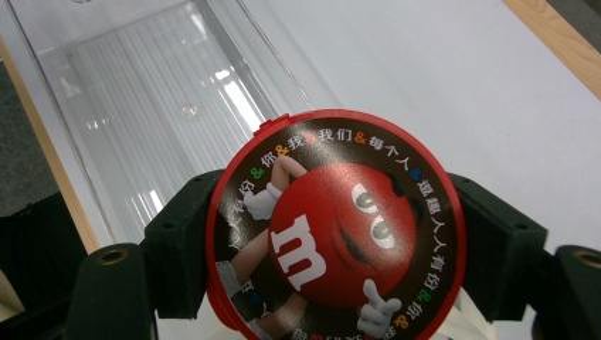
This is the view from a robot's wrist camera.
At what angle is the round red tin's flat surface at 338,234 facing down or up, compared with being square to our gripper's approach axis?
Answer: 21 degrees up
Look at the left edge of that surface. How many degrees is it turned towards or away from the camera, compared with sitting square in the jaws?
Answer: 1 degree away
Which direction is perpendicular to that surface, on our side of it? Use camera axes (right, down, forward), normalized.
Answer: x=0.00, y=-0.05, z=-1.00
